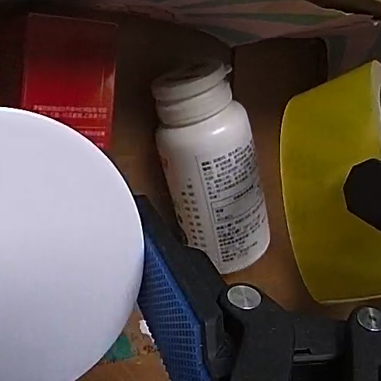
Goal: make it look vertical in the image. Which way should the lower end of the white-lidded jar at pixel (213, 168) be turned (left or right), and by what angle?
Turn it left by 14 degrees.
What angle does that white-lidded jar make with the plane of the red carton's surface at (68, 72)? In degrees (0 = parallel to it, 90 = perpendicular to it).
4 degrees.
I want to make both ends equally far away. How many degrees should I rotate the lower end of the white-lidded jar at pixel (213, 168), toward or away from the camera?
Turn it toward the camera by 21 degrees.
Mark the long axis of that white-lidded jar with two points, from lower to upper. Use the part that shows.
(235, 271) and (184, 66)
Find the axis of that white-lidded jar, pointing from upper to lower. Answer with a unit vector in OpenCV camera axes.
[0.25, 0.89, 0.38]
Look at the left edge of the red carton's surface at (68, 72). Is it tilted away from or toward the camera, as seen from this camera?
Toward.
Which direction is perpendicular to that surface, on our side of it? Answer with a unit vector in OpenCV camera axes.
[0.62, 0.22, -0.75]
